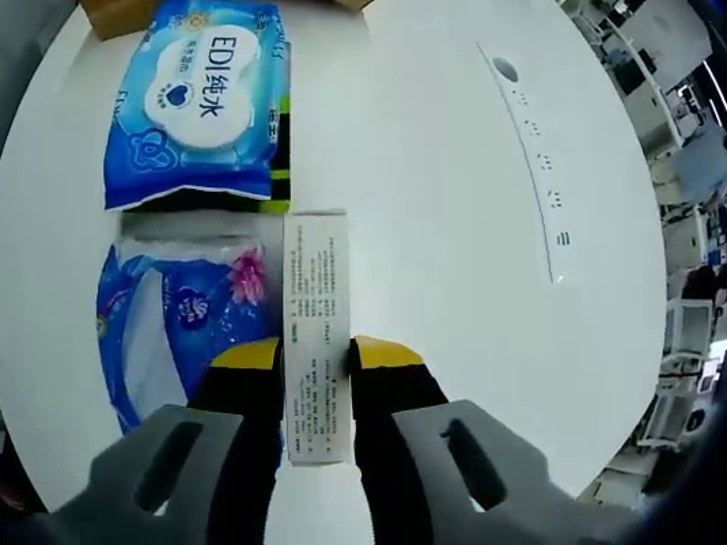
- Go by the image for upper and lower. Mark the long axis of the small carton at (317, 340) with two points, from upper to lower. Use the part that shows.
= (310, 213) and (325, 464)
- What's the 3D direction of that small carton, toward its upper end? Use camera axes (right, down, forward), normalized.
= [-0.12, -0.94, 0.32]
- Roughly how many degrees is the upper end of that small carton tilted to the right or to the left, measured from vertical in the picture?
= 3° left.
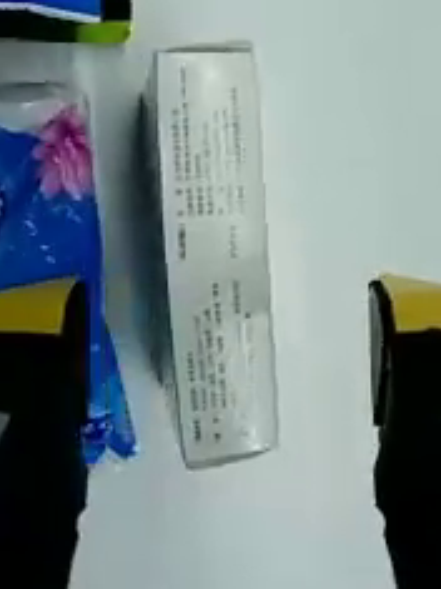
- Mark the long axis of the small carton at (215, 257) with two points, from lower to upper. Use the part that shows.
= (235, 464) and (198, 46)
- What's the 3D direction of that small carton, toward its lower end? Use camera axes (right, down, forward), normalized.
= [0.08, 0.97, 0.21]
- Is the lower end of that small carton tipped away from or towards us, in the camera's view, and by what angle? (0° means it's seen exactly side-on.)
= 10° away.
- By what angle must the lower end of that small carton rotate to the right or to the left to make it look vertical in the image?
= Turn it 5° left.
